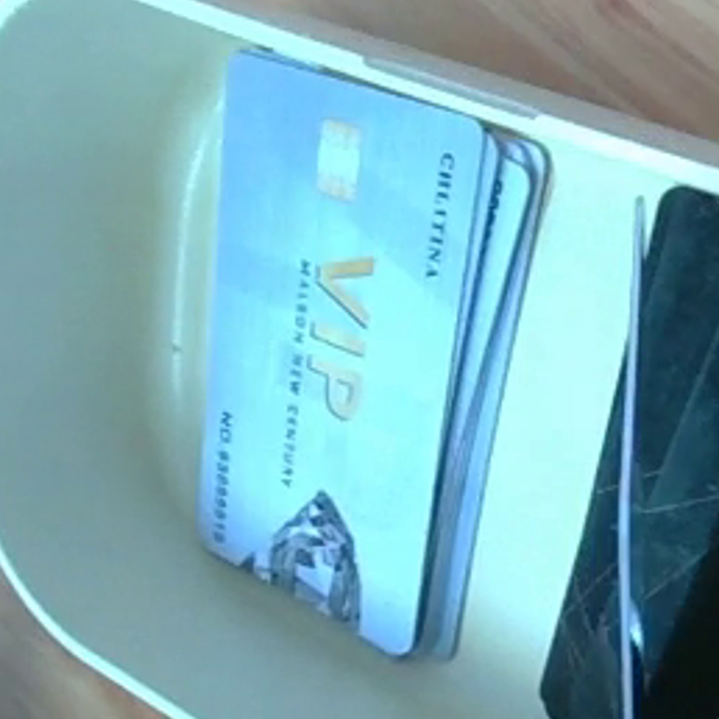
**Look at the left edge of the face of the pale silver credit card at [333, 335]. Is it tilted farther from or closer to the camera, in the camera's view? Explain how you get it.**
Normal (right, down, forward): (-0.71, 0.05, -0.70)
Result: Farther from the camera

